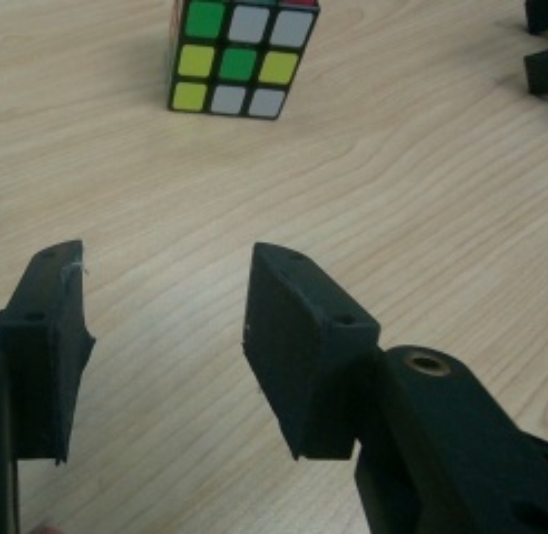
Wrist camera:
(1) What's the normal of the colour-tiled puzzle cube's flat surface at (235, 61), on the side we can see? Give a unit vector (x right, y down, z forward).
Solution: [0.13, 0.82, -0.56]
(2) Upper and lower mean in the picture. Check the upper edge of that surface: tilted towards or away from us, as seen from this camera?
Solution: towards us
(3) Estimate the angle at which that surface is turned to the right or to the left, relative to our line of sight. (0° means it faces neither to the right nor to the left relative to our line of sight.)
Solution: 8 deg to the right
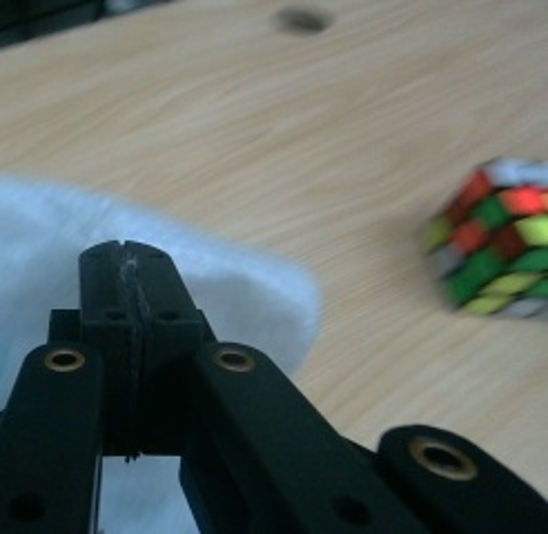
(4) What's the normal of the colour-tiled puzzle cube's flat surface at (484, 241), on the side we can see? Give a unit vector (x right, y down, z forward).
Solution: [-0.94, -0.06, -0.33]
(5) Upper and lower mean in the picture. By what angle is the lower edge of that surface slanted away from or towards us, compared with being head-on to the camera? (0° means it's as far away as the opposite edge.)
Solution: 6 deg towards us
